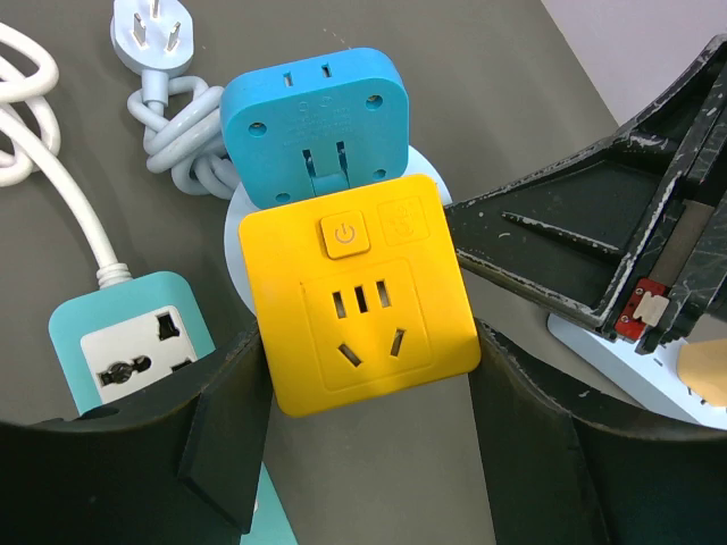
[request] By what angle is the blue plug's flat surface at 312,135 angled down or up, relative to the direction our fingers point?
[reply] down by 7 degrees
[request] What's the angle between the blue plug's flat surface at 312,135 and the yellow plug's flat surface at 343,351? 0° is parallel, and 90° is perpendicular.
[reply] 64 degrees
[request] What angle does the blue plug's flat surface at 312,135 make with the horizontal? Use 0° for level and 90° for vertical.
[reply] 70 degrees
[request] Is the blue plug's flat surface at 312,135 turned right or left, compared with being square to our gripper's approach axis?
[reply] right
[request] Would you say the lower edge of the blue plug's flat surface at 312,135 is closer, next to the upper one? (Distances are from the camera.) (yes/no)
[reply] no
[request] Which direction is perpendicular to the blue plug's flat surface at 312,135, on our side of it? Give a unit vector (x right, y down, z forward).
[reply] x=0.25, y=0.80, z=-0.54
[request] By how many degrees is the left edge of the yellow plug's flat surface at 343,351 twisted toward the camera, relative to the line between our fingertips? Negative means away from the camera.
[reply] 5
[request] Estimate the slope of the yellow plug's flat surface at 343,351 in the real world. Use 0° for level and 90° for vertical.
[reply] 21 degrees
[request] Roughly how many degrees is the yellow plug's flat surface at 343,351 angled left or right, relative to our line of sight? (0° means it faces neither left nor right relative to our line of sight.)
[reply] 0 degrees
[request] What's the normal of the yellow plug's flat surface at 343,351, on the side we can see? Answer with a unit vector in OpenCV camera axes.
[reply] x=0.05, y=-0.14, z=-0.99
